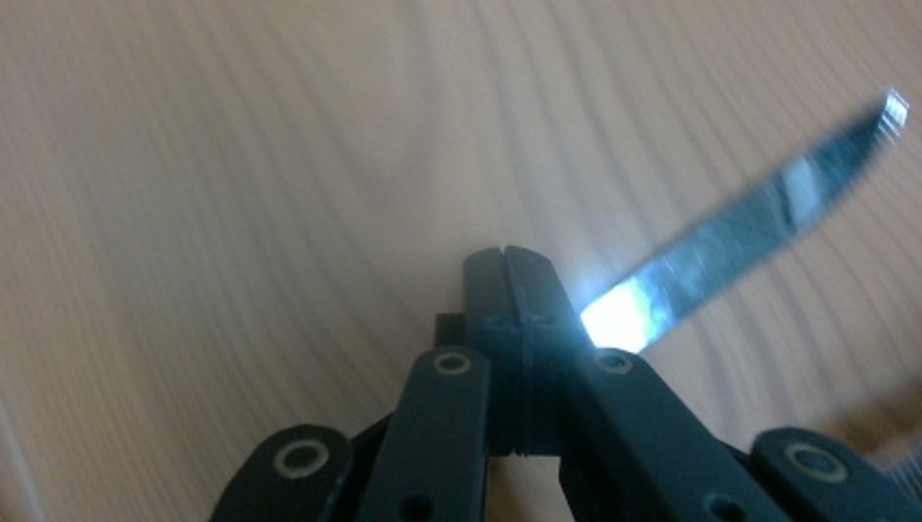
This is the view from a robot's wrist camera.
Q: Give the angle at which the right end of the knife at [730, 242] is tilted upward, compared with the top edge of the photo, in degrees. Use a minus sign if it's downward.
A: 37
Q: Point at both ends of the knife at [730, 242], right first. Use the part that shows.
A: [913, 104] and [596, 345]
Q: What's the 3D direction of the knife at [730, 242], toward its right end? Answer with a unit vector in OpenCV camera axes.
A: [0.80, -0.59, 0.04]
